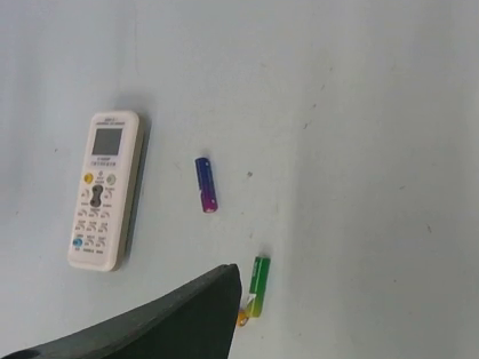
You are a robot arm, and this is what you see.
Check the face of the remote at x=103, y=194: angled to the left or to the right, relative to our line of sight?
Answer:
Left.
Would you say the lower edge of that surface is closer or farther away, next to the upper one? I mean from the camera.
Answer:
Closer.
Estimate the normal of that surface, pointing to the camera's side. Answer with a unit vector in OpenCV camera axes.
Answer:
x=-0.56, y=-0.20, z=-0.81
